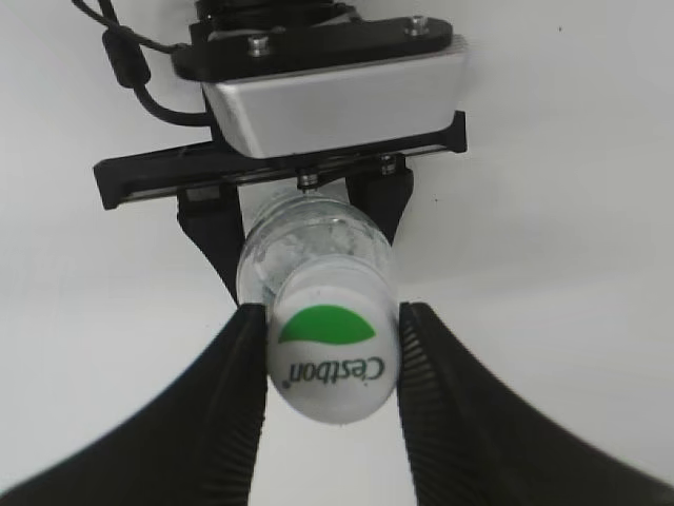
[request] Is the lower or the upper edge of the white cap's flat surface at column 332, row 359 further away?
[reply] the lower edge
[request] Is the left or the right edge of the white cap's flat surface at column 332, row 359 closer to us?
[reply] the right edge
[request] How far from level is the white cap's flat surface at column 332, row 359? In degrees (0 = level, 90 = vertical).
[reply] 15 deg
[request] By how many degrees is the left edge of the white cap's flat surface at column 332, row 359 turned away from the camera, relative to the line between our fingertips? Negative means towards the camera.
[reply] 10
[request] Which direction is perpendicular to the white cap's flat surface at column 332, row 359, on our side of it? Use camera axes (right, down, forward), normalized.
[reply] [-0.16, 0.20, -0.97]
